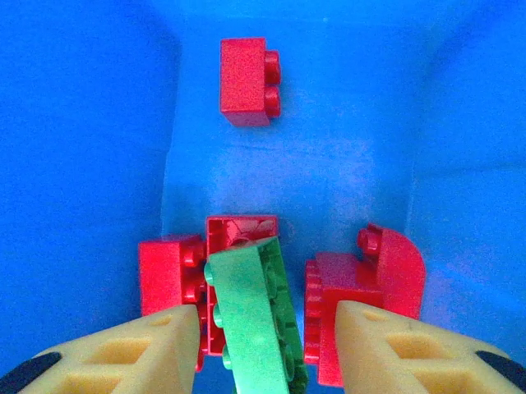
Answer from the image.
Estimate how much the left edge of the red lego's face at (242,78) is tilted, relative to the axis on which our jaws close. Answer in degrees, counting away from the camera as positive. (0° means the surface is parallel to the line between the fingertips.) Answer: 5
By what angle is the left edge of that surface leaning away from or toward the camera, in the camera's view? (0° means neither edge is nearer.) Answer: away from the camera by 10 deg
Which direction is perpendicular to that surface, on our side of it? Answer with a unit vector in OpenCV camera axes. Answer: x=-0.10, y=0.04, z=-0.99
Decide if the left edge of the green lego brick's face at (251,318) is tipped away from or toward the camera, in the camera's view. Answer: away from the camera
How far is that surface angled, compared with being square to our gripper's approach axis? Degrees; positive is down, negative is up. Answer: -26
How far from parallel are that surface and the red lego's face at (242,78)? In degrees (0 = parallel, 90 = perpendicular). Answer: 3 deg
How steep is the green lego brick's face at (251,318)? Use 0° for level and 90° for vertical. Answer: 2 deg
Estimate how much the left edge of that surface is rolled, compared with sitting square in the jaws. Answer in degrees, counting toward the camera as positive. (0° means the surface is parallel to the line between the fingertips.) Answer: -5
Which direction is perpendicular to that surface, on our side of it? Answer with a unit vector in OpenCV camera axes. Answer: x=-0.10, y=-0.02, z=-0.99
